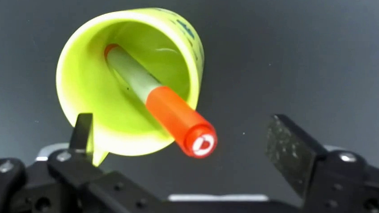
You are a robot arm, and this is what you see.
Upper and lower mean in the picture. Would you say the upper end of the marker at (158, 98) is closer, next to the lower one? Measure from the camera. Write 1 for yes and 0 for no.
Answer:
0
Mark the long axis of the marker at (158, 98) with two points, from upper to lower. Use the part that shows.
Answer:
(107, 46) and (211, 152)
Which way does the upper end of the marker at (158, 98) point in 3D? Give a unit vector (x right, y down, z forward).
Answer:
[-0.50, -0.46, 0.74]
